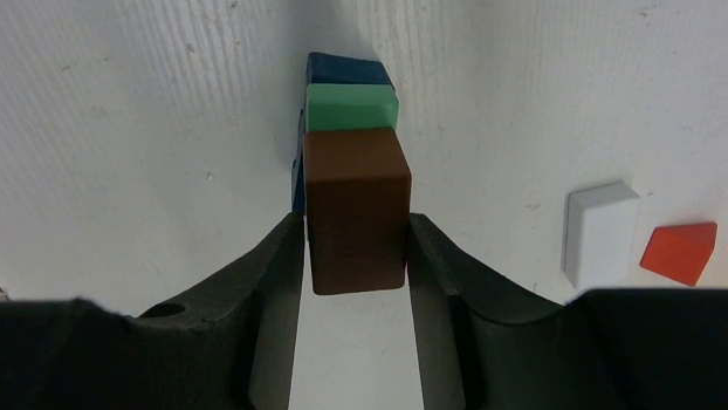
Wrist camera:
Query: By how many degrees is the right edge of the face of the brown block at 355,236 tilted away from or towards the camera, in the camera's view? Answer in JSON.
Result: {"direction": "away", "degrees": 7}
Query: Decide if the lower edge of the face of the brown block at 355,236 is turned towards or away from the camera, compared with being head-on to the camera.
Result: Away.
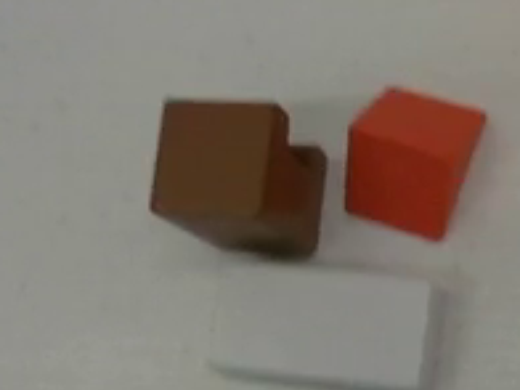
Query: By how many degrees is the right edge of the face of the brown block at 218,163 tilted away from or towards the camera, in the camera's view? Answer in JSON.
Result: {"direction": "towards", "degrees": 20}
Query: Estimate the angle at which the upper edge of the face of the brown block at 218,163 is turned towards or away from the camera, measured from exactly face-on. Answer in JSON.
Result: {"direction": "away", "degrees": 13}
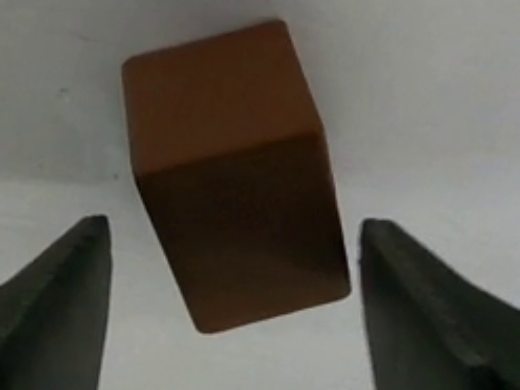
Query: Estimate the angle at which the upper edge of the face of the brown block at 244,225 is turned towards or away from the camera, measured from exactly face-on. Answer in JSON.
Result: {"direction": "towards", "degrees": 47}
